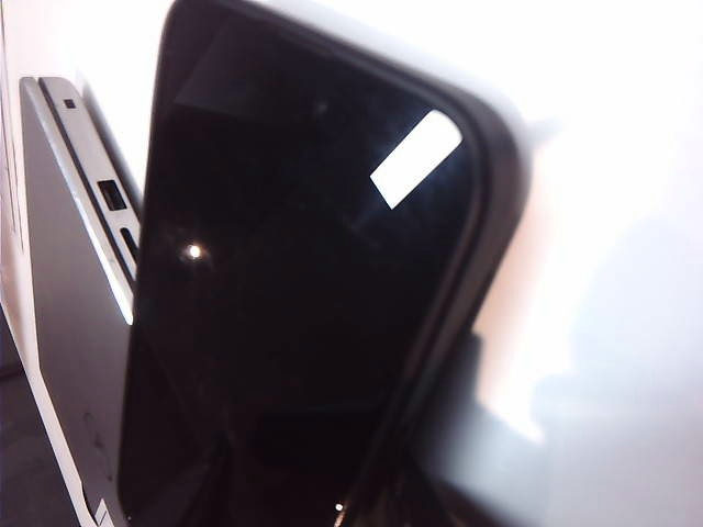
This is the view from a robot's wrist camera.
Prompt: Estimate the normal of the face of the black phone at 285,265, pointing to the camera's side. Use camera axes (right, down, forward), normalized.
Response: x=-0.69, y=0.17, z=-0.70

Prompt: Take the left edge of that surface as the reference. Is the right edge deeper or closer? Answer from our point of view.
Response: Closer.

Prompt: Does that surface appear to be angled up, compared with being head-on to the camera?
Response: Nope.

